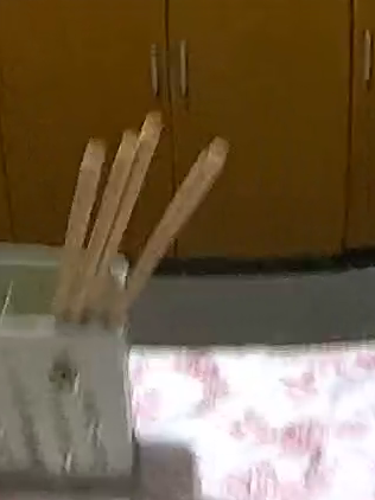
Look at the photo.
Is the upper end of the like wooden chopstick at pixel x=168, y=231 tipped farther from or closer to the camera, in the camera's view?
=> Closer
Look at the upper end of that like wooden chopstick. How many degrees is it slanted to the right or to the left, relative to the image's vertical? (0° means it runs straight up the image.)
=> Right by 32 degrees
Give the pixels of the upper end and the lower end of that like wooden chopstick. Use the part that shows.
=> x=223, y=140 and x=111, y=319
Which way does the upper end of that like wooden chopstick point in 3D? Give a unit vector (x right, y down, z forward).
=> [0.39, -0.60, -0.70]
